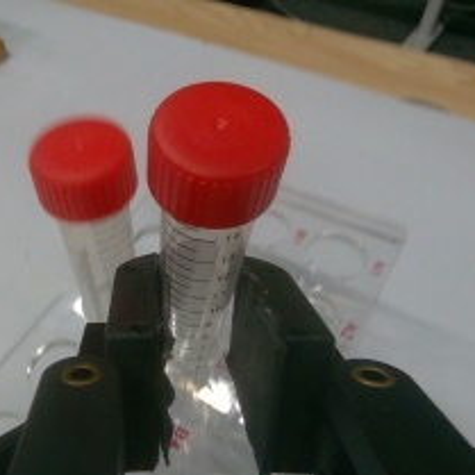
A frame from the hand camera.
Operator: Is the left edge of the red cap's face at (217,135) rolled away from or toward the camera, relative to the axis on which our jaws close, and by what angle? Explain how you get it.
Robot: Normal (right, down, forward): x=0.14, y=-0.51, z=-0.85
Line between the fingertips: x=0.98, y=0.01, z=0.18
Result: away from the camera by 1°
